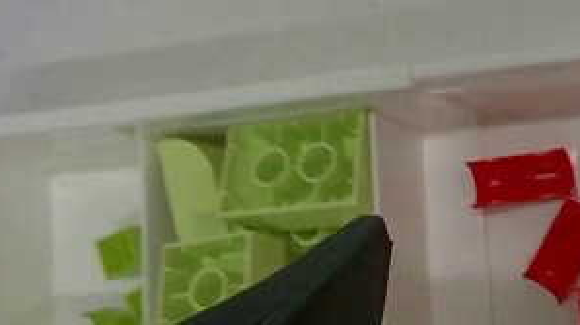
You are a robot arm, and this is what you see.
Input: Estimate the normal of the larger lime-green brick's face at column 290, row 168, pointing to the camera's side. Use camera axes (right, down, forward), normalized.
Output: (-0.49, -0.26, -0.83)
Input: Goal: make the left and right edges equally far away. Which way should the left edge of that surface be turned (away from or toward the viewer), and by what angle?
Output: turn it 31° toward the viewer
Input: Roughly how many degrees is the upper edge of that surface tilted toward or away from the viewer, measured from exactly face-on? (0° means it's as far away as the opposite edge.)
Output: 17° away
